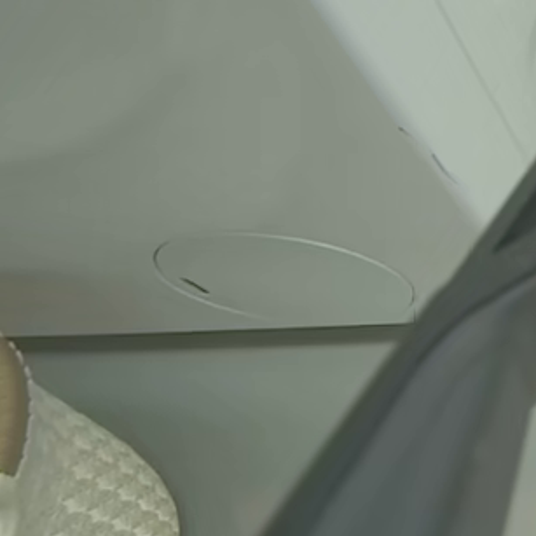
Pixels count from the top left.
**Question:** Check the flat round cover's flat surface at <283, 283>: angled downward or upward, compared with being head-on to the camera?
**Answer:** Downward.

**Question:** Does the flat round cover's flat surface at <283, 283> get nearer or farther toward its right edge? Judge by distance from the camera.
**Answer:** Nearer.

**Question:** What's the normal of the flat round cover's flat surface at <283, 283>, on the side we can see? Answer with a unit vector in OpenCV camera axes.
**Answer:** [-0.23, 0.90, -0.37]

